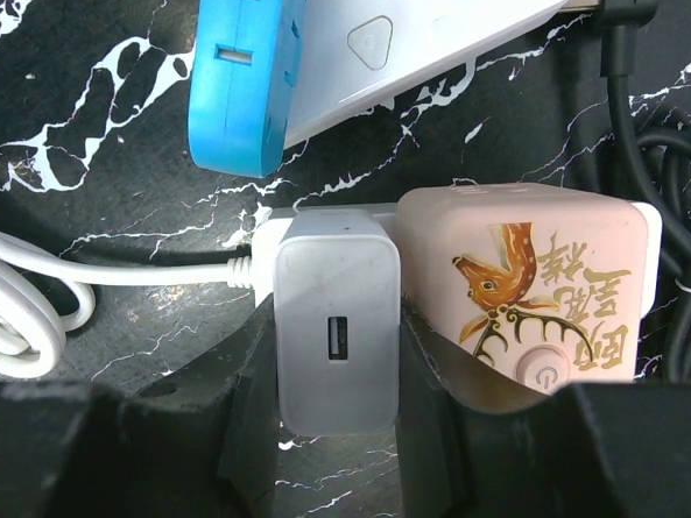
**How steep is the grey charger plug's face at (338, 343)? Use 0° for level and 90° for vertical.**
8 degrees

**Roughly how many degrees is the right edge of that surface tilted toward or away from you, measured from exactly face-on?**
Toward by 1 degree

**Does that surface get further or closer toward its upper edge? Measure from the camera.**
Closer

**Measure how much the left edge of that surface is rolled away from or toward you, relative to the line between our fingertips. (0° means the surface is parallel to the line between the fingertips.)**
0 degrees

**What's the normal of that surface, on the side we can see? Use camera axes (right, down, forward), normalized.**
x=0.00, y=0.16, z=-0.99

